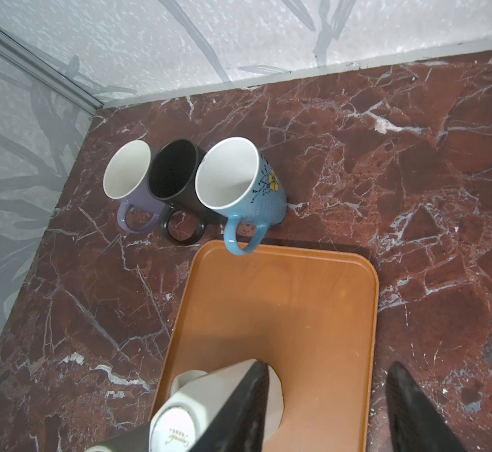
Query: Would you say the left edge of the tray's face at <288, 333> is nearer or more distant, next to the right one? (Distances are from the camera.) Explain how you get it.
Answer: Normal (right, down, forward): (-0.54, -0.31, -0.78)
Result: More distant.
